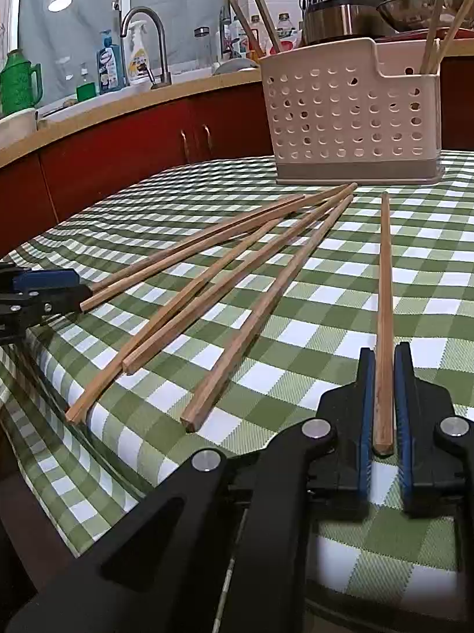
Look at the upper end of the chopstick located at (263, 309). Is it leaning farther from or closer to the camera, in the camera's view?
Farther

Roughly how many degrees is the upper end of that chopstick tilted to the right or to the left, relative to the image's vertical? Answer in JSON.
{"direction": "right", "degrees": 35}

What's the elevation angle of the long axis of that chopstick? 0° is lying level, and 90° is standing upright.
1°

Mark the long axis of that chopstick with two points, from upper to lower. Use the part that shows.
(350, 193) and (184, 428)

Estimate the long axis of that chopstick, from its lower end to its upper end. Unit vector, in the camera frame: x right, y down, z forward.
(0.47, -0.59, 0.65)

